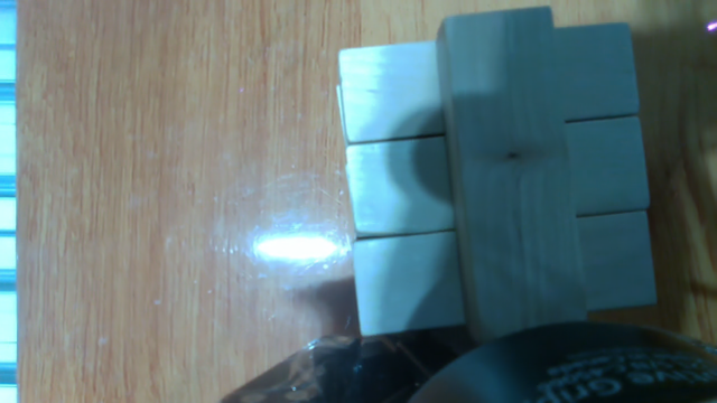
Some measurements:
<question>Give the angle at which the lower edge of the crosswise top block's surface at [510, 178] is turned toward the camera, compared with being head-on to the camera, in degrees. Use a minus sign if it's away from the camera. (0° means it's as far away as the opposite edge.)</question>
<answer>3</answer>
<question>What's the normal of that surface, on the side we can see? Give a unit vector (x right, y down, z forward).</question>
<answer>x=-0.02, y=-0.01, z=-1.00</answer>
